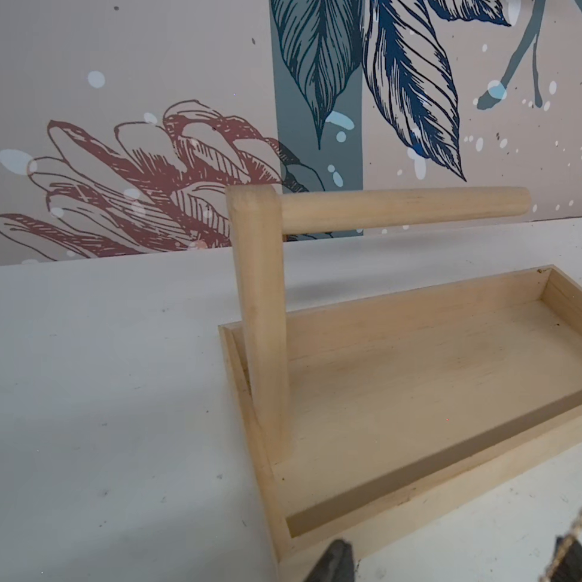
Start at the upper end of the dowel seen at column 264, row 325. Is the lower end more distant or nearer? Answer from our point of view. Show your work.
Ends: lower column 276, row 462; upper column 253, row 184
Axis, upper to lower (right, down, forward): (0.02, 0.81, 0.59)
Result: more distant
